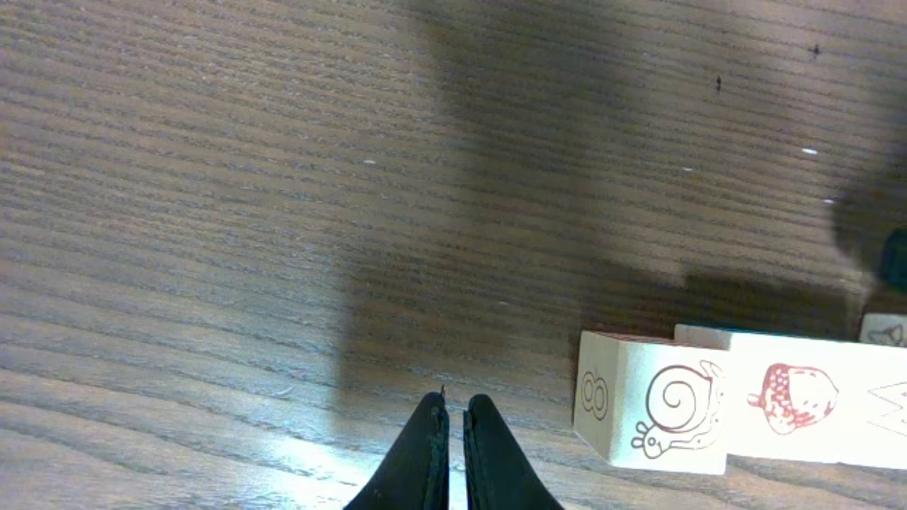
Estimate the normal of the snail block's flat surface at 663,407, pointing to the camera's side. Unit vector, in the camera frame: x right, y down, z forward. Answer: (0.10, -0.05, -0.99)
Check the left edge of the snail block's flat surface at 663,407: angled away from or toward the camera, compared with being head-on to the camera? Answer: toward the camera
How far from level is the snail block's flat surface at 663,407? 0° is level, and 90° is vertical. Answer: 1°
